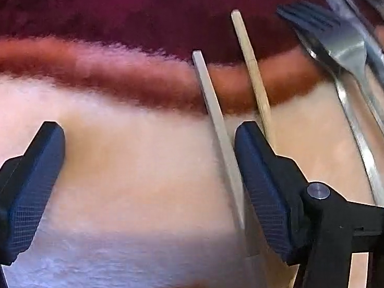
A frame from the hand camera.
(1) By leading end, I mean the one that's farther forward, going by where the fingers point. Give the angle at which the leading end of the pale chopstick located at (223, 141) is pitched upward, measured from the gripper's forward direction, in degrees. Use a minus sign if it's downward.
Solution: 40
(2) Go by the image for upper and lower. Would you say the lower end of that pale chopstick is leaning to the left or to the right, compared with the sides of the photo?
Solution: to the right
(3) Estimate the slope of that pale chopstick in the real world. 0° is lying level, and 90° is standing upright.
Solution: 3 deg
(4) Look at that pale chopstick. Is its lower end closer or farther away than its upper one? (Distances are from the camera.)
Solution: closer
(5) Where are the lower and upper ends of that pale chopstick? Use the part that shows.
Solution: (247, 231) and (196, 50)
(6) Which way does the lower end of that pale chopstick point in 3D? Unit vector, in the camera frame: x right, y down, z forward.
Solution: [0.23, 0.94, -0.26]
